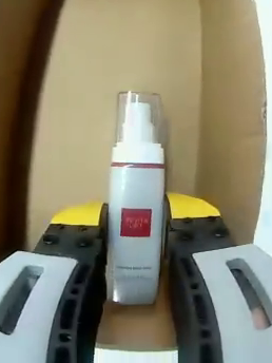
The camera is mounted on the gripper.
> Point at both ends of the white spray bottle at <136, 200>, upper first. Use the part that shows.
<139, 92> and <131, 304>
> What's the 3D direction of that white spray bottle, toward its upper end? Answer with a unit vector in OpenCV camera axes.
x=0.03, y=-1.00, z=0.06
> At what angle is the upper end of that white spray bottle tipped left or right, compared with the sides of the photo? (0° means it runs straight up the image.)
Right by 2°
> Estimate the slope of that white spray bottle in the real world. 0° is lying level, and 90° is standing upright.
12°
